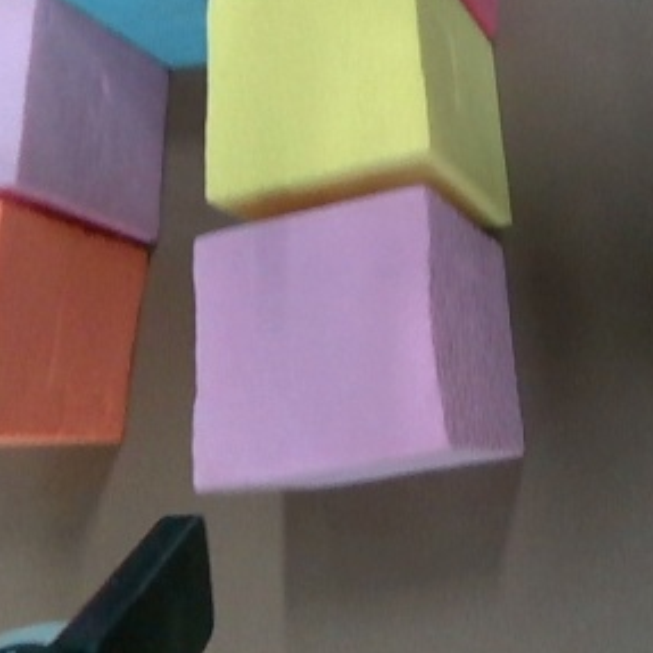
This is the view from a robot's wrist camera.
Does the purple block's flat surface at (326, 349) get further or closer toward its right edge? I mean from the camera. closer
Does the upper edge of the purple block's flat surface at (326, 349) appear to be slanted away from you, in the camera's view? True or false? true
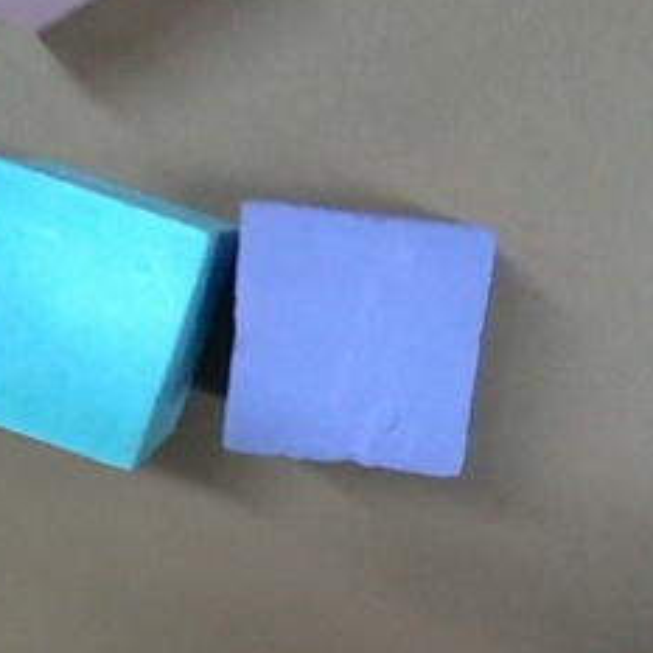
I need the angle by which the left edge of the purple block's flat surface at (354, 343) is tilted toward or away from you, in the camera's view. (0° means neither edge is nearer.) away by 2 degrees
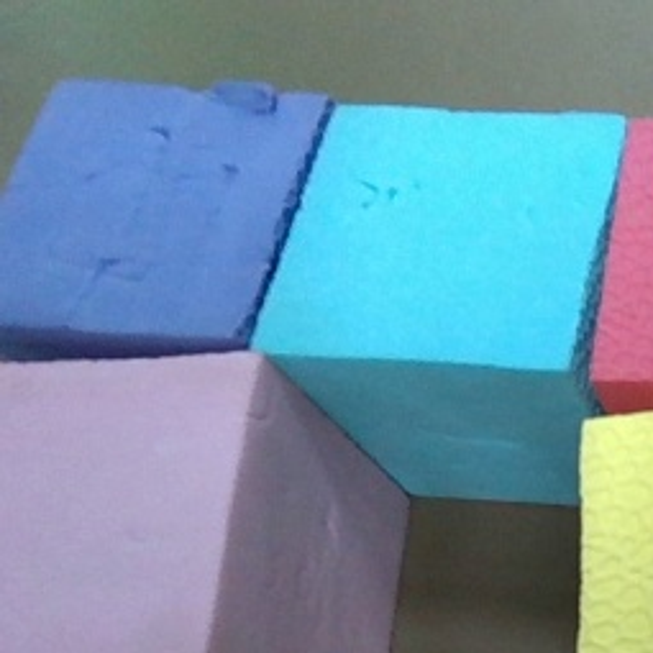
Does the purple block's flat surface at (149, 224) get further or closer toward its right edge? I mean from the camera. closer
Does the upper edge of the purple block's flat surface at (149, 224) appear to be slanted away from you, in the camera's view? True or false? true
